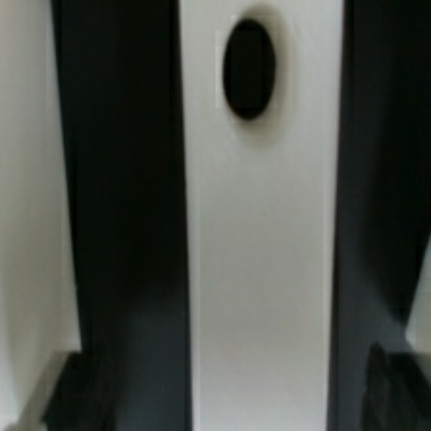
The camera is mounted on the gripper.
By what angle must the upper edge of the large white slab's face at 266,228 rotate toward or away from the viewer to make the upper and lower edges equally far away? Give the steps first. Normal (right, down, forward): (-0.02, 0.26, -0.97)
Result: turn it away from the viewer by 16 degrees
